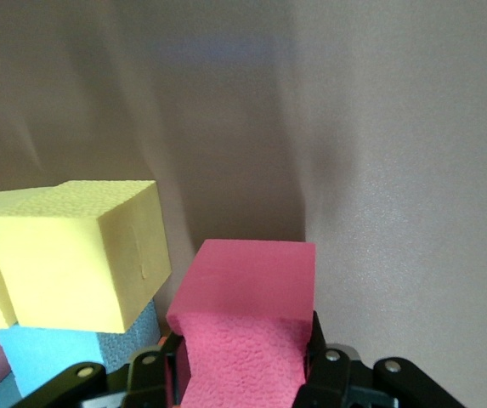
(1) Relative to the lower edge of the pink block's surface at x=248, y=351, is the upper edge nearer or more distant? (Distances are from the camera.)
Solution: nearer
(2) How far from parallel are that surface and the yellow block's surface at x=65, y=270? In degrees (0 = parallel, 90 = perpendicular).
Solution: 1 degree
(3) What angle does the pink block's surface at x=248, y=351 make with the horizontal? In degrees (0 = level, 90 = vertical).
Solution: 2 degrees
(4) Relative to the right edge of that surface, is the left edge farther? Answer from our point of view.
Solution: yes
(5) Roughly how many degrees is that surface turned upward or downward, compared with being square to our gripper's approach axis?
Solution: downward by 11 degrees
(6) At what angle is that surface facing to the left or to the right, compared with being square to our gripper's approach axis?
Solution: to the left by 6 degrees
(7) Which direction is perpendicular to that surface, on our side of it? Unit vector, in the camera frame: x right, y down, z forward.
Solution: x=-0.17, y=0.30, z=-0.94
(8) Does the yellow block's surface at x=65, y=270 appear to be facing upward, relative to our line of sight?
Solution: no
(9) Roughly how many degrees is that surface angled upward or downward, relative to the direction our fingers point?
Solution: downward by 11 degrees
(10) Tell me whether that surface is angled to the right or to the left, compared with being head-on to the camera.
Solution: to the left
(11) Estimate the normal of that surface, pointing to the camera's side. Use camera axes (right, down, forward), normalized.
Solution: x=-0.18, y=0.30, z=-0.94
